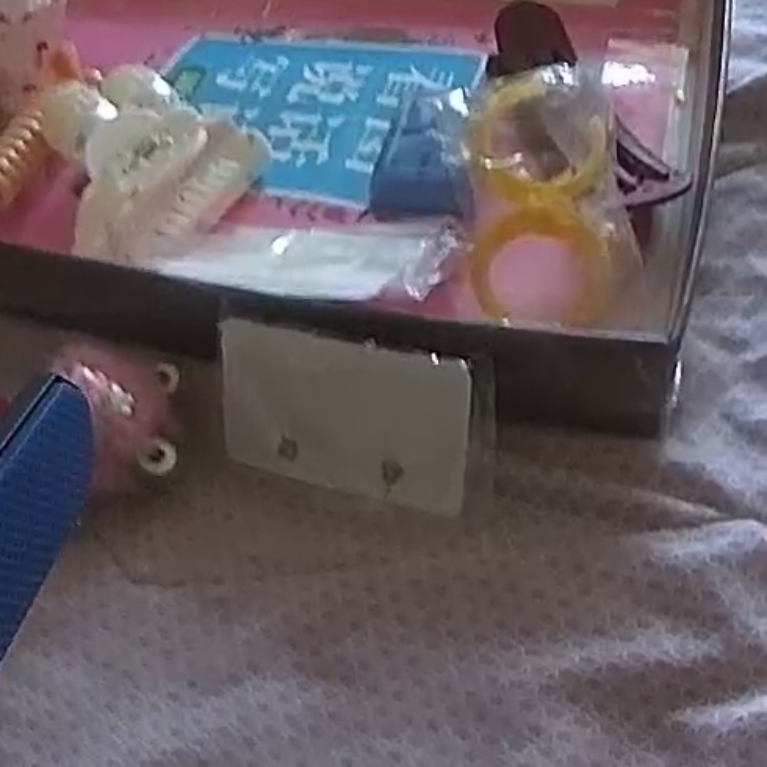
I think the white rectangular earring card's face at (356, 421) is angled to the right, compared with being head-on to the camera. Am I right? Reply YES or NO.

NO

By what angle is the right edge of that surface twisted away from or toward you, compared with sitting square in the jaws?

toward me by 17°

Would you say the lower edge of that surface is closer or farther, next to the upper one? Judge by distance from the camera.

farther

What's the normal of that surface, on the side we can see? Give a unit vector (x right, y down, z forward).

(-0.37, 0.29, -0.88)

